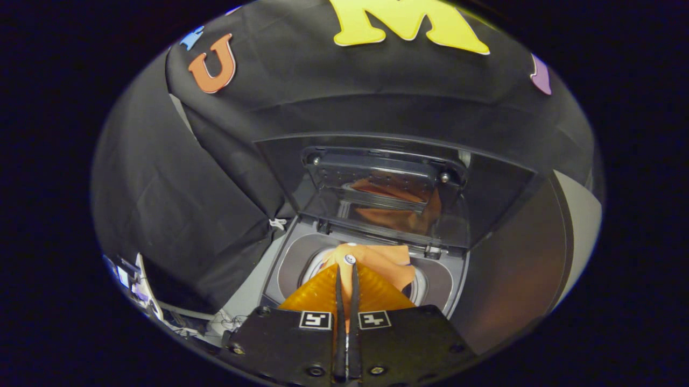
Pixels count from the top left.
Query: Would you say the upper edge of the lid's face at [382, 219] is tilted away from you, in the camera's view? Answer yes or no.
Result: No
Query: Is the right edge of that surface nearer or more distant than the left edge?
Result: Nearer
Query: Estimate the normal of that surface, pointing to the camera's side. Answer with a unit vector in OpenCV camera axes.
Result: (-0.36, 0.71, -0.60)
